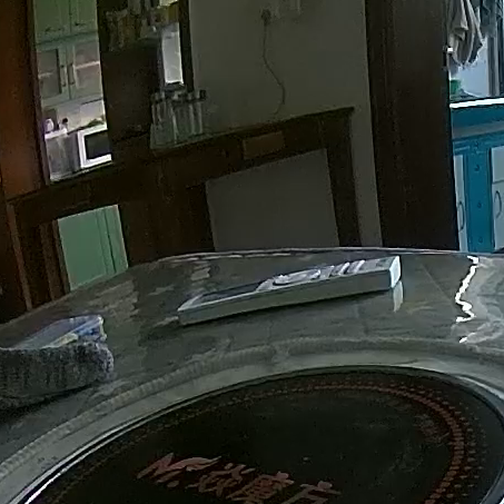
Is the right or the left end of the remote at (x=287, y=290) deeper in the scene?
The left end

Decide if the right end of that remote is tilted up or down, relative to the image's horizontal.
Up

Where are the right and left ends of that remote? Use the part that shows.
(x=399, y=270) and (x=176, y=314)

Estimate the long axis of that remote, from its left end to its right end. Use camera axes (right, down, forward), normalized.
[0.95, -0.16, -0.26]

